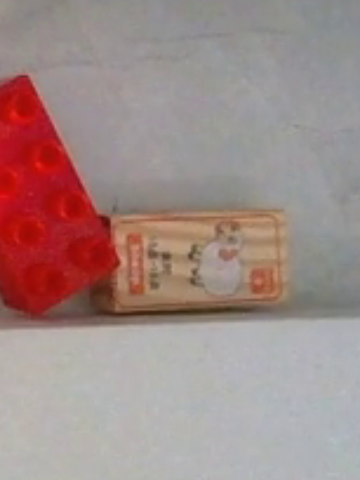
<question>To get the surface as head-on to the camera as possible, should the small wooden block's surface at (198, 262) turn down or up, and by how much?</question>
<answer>Turn it up by 2 degrees</answer>
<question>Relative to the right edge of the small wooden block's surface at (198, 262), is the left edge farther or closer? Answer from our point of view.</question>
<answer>Closer</answer>
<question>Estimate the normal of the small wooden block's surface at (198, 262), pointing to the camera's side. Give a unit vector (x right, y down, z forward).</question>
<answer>x=0.57, y=0.01, z=-0.82</answer>
